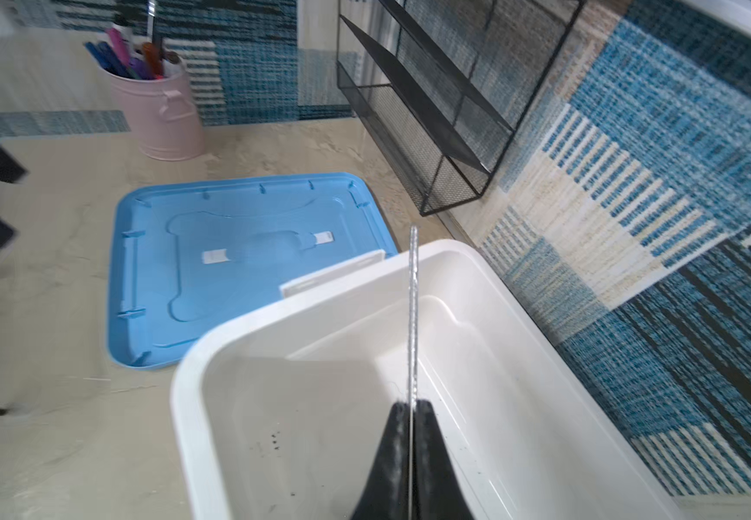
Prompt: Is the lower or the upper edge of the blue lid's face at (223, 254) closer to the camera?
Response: Lower.

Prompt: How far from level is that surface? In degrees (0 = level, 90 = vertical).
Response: 1°.

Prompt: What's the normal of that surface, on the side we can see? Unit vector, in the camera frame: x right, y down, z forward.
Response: (0.17, -0.59, -0.79)

